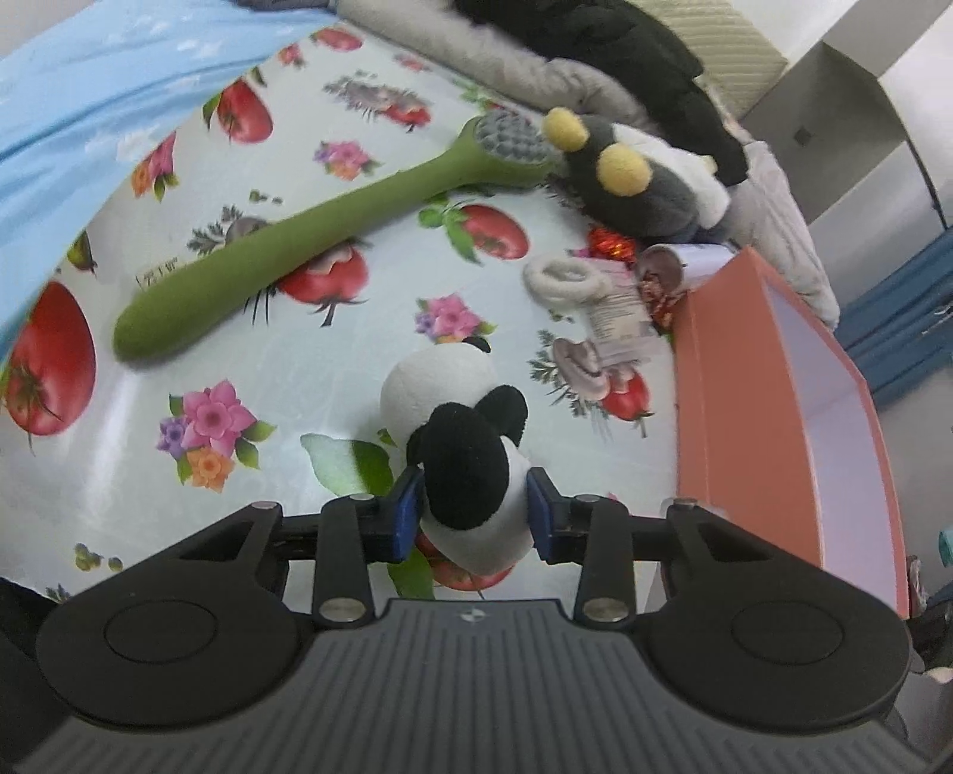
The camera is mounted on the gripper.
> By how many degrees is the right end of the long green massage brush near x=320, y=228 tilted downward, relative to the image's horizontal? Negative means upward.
-27
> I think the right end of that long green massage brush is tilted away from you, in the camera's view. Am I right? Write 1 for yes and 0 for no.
1
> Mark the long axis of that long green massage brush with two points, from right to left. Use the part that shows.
x=544, y=135 and x=117, y=357
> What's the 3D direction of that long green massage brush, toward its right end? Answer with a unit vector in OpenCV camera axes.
(0.51, -0.59, 0.63)
